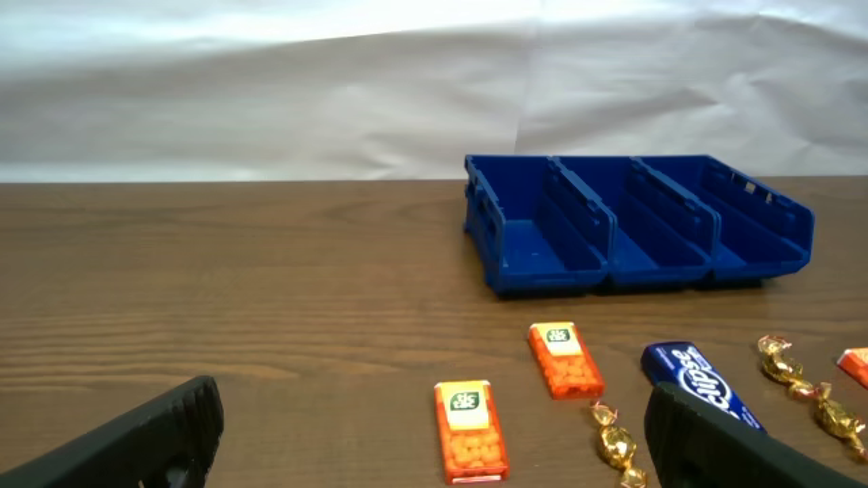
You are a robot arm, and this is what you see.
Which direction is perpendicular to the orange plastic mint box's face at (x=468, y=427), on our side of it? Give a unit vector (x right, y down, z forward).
[0.03, -0.84, -0.54]

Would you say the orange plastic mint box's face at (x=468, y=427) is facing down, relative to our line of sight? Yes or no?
no

